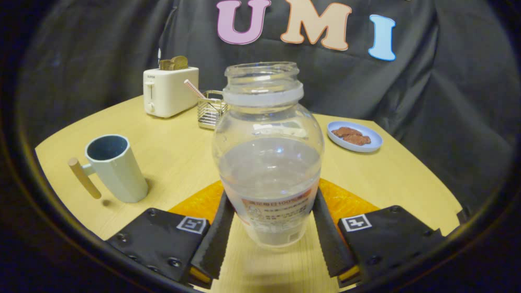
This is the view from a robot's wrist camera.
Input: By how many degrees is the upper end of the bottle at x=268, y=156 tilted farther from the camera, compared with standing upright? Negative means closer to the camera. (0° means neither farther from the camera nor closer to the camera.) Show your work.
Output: Ends: upper x=261, y=62; lower x=277, y=247
Axis, lower to upper (right, down, forward): x=-0.07, y=-0.95, z=-0.30
Up: x=0.10, y=-0.85, z=-0.52
Result: 12
